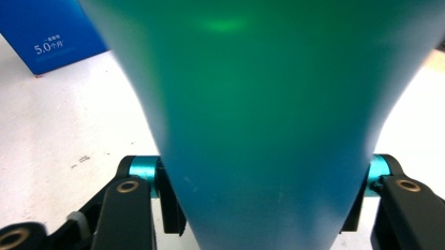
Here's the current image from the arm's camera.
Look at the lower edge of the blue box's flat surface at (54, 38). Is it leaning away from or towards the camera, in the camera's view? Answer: Away.
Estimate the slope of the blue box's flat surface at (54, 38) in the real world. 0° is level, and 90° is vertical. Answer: 90 degrees.
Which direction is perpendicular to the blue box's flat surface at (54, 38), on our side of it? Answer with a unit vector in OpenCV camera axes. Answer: [0.56, 0.55, -0.62]
